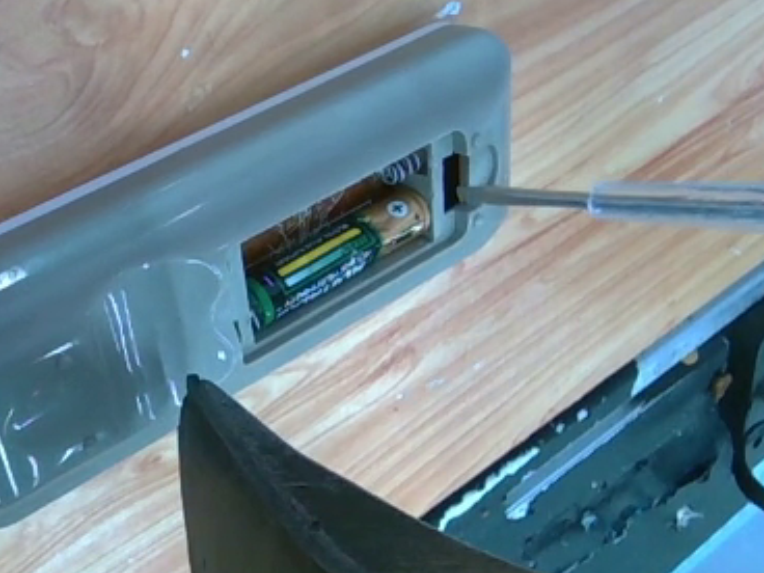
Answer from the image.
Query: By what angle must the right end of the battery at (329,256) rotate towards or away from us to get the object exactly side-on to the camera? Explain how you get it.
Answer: Ends: right (424,200); left (240,308)
Axis, left to right (right, down, forward): [0.66, -0.43, 0.61]
Result: Turn it 37° towards us.
